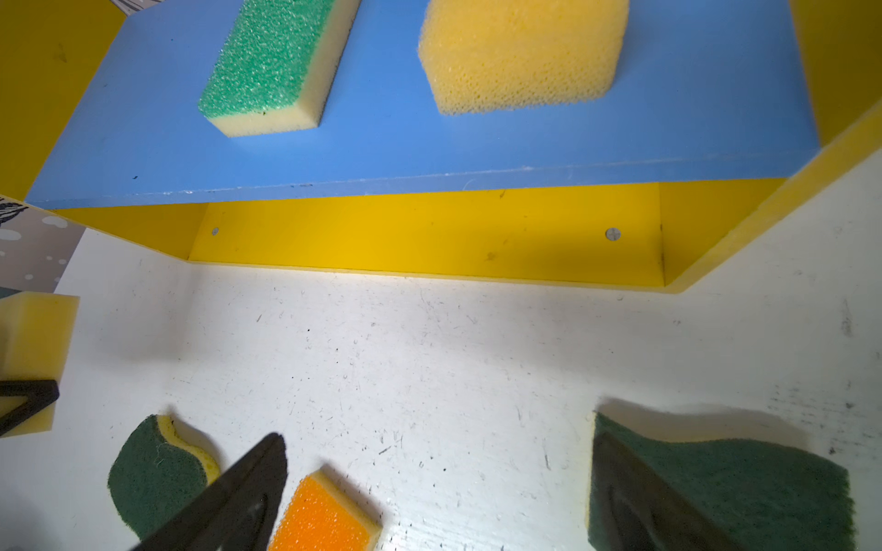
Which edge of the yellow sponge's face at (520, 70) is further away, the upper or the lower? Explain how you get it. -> Normal (right, down, forward): x=-0.20, y=0.92, z=-0.35
Result: The lower edge.
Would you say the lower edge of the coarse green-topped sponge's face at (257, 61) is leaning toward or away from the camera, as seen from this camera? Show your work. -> Normal (right, down, forward): x=-0.31, y=-0.28, z=-0.91
Result: Toward the camera.
